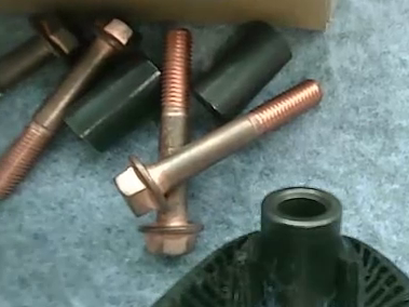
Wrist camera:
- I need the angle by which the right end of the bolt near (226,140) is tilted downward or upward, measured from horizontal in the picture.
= Up by 30 degrees
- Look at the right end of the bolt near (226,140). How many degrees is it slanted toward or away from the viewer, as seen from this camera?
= Away by 19 degrees
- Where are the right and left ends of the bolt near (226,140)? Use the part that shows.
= (320,87) and (124,198)
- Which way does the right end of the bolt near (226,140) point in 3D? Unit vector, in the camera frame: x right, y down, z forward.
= x=0.83, y=-0.49, z=0.26
